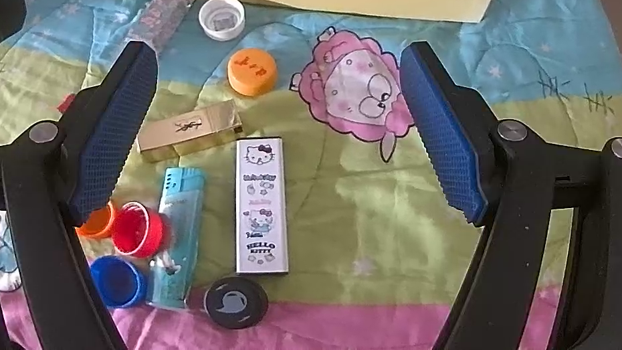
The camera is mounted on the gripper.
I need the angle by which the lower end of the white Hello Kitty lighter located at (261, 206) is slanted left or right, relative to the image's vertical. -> 1 deg left
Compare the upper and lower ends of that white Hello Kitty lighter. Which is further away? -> Upper
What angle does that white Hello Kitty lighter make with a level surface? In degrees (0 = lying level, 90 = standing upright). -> 1 deg
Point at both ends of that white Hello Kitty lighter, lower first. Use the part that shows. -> (260, 273) and (263, 138)
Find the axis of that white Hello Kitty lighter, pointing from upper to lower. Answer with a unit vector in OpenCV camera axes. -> x=0.04, y=0.96, z=-0.26
